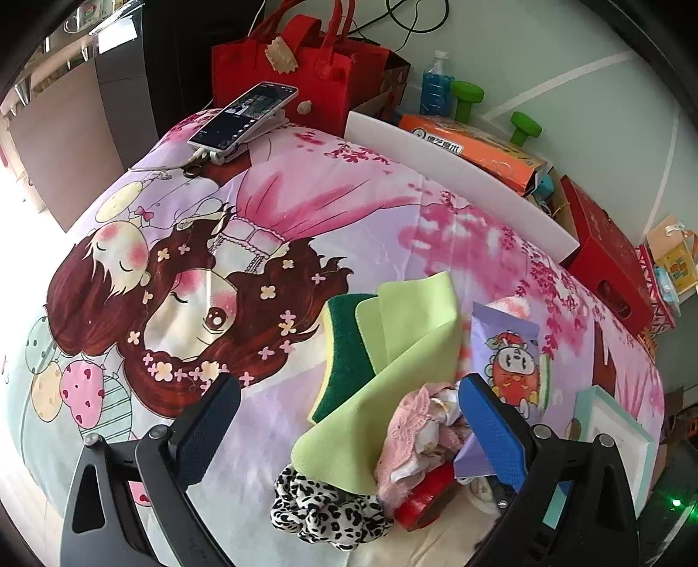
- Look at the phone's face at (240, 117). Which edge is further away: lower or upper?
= The upper edge
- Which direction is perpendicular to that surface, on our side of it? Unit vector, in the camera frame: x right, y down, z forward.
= x=0.10, y=-0.31, z=-0.94
